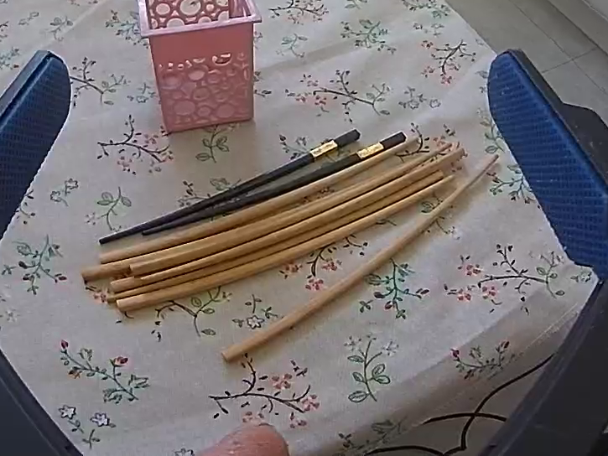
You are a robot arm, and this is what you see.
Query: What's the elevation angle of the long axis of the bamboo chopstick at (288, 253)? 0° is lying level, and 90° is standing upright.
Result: 0°.
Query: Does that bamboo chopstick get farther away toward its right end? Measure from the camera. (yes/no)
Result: Yes.
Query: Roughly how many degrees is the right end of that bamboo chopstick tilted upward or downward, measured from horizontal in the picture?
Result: Up by 21°.
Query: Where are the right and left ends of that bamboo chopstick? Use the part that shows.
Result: (451, 177) and (116, 306)
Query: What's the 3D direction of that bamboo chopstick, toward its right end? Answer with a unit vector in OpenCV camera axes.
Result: [0.89, -0.37, 0.28]
